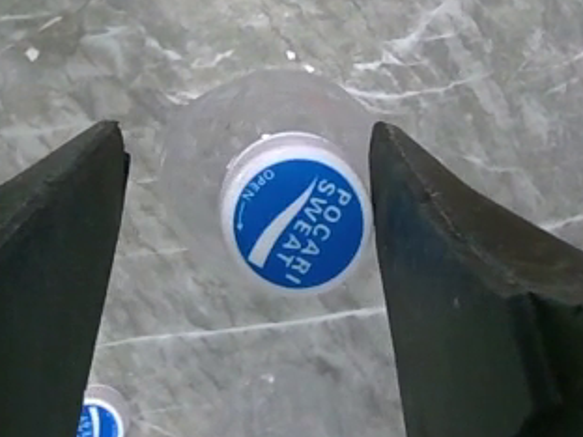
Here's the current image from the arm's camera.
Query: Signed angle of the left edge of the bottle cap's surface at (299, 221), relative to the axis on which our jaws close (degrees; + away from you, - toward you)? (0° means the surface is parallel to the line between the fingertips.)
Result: -1
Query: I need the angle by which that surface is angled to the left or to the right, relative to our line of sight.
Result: Right by 3 degrees.
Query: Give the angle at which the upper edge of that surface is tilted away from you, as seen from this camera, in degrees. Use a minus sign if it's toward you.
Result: -12
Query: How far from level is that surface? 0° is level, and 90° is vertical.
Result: 2 degrees.
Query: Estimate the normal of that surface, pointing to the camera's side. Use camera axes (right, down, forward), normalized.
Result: x=0.04, y=0.20, z=-0.98
